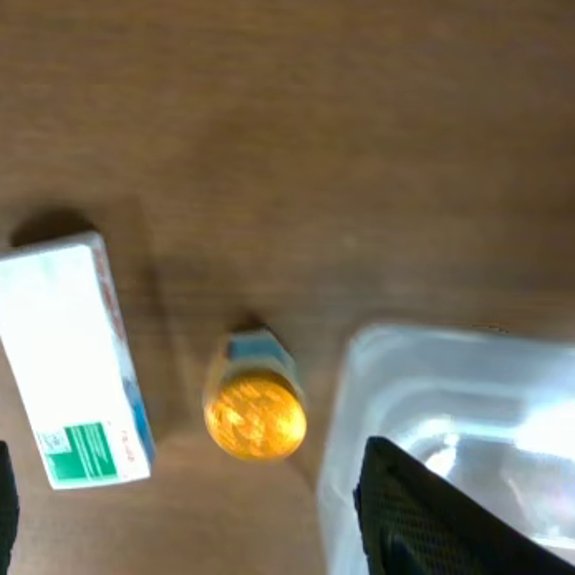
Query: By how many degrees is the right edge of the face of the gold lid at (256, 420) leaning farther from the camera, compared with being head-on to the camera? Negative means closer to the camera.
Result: 1
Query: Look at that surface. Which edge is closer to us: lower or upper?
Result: The upper edge.
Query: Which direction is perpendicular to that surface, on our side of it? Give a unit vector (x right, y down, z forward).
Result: (0.08, 0.35, -0.93)
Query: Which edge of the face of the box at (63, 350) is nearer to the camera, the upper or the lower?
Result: The upper edge.
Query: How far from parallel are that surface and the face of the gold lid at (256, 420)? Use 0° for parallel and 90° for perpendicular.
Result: 3 degrees.
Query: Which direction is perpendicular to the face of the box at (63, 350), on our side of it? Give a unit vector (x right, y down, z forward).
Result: (0.11, 0.30, -0.95)
